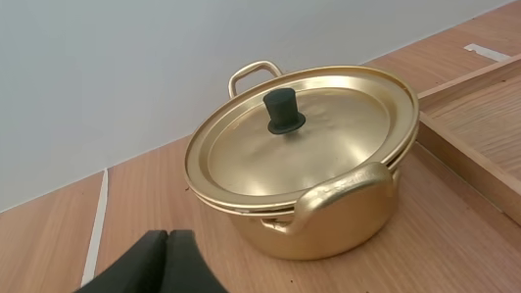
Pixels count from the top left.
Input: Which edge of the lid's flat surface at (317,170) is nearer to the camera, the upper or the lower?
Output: Lower
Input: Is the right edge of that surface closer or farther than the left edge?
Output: Closer
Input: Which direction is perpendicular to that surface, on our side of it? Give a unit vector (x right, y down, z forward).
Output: (-0.33, -0.79, -0.51)
